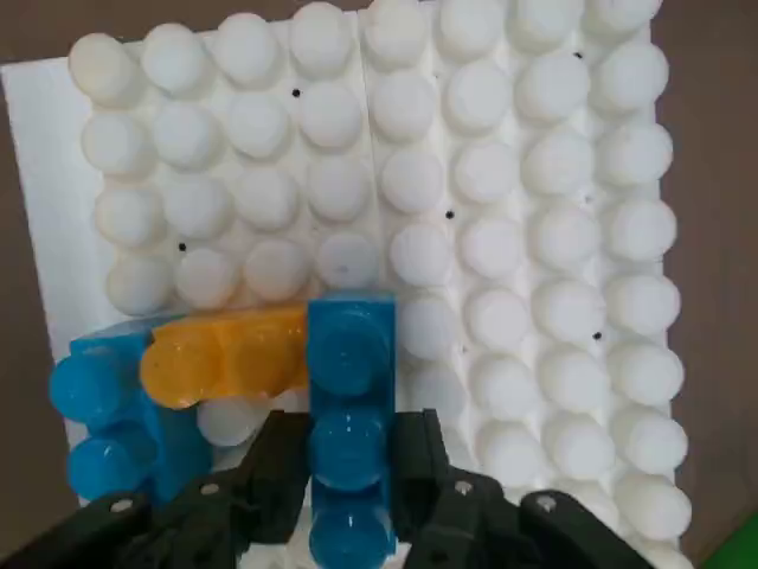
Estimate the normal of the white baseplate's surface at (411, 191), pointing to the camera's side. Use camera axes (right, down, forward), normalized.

[-0.04, 0.08, -1.00]

